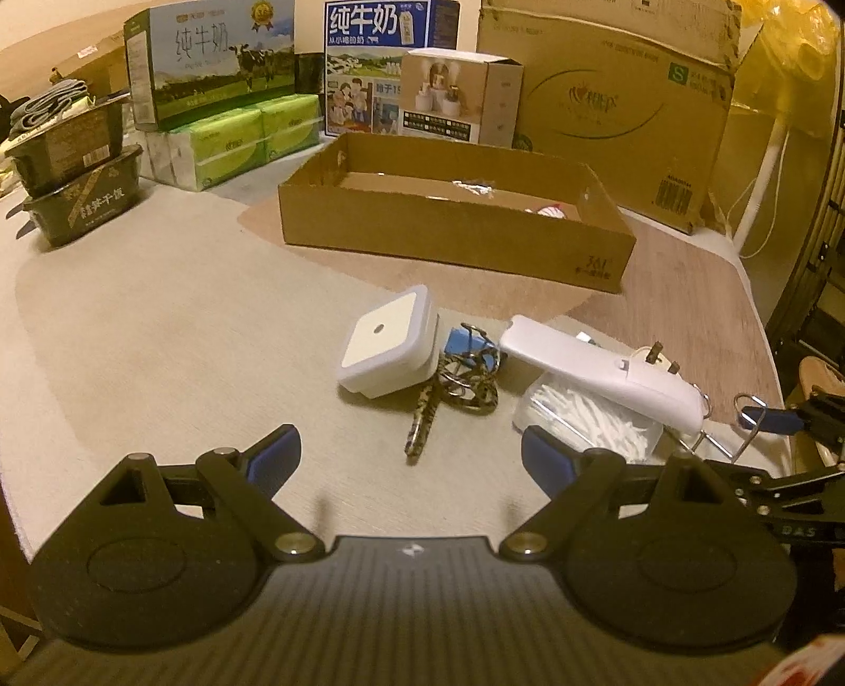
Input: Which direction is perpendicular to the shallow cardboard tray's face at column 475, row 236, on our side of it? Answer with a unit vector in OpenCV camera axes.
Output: [-0.13, 0.70, -0.70]
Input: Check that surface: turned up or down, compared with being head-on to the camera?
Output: Down.
